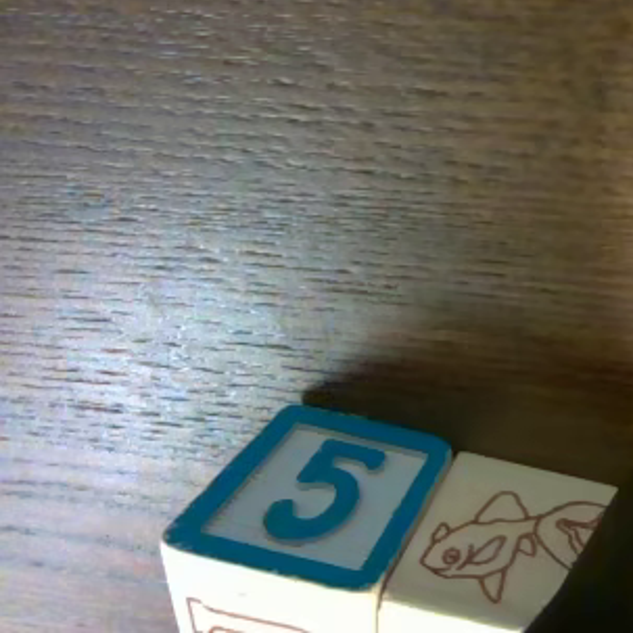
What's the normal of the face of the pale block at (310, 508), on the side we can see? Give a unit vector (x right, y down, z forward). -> [-0.11, -0.78, -0.62]
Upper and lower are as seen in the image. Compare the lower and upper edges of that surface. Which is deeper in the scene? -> upper
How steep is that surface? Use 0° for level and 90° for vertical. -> 83 deg
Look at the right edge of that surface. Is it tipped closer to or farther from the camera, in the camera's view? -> closer
